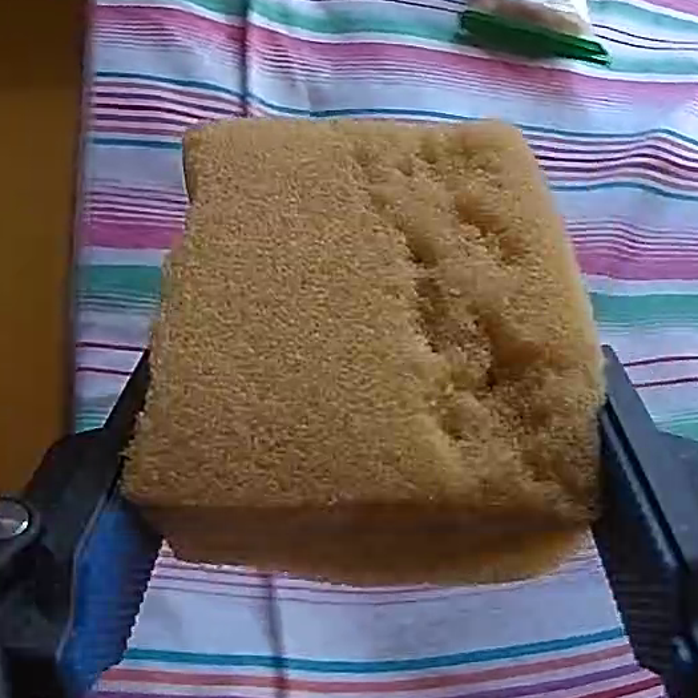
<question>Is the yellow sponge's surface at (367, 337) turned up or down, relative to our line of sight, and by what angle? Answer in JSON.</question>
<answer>{"direction": "up", "degrees": 32}</answer>
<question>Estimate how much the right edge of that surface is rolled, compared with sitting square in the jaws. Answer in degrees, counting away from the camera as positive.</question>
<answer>4</answer>
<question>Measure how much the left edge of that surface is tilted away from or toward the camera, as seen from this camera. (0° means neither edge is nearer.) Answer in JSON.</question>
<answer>{"direction": "toward", "degrees": 5}</answer>
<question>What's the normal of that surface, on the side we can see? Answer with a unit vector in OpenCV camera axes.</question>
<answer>[0.05, -0.52, -0.86]</answer>
